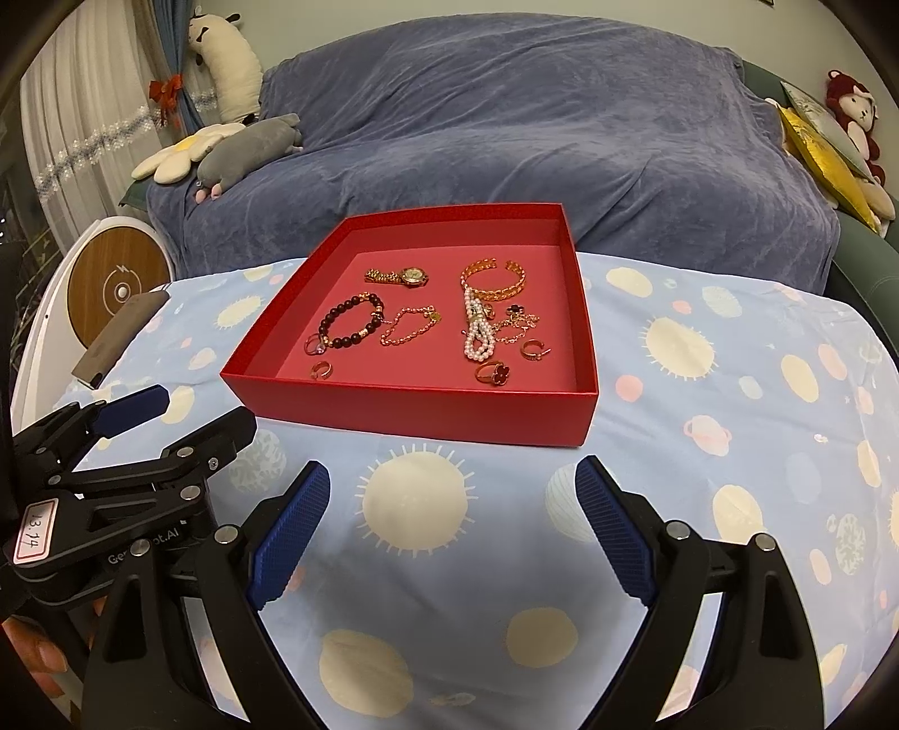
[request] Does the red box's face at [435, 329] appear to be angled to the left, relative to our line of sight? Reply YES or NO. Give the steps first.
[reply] Normal (right, down, forward): x=-0.15, y=-0.67, z=-0.73
Result: YES
